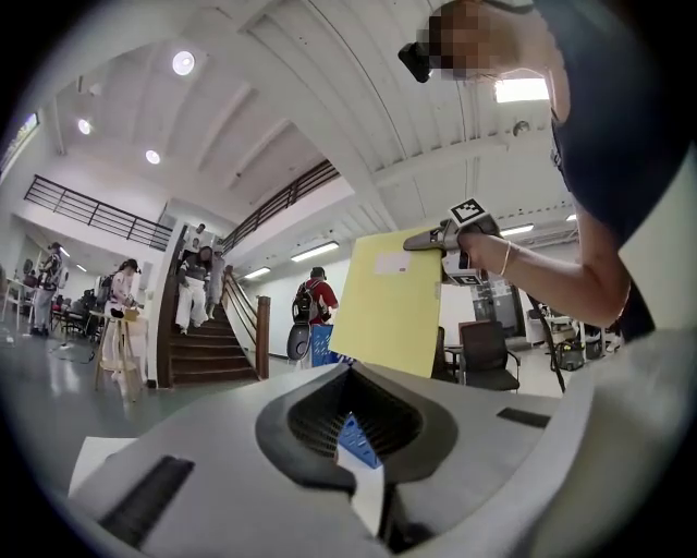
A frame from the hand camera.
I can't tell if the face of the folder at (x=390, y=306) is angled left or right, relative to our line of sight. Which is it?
left
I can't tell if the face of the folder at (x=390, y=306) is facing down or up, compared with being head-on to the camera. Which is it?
up
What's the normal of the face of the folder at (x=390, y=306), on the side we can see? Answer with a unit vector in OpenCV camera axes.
(-0.55, -0.39, -0.73)
